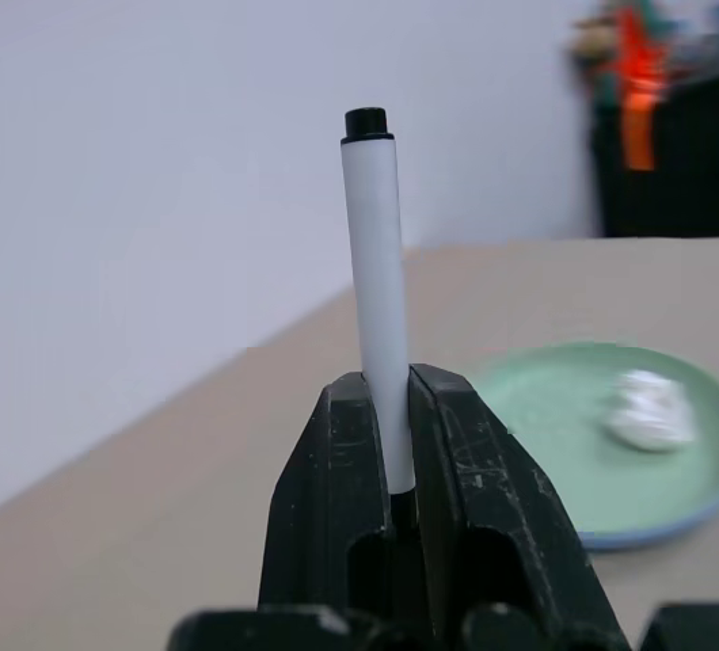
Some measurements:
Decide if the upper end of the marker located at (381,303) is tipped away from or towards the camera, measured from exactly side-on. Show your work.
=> Ends: upper (363,108); lower (399,494)
Axis, lower to upper (right, down, forward): (-0.10, -0.98, -0.17)
Result: Towards
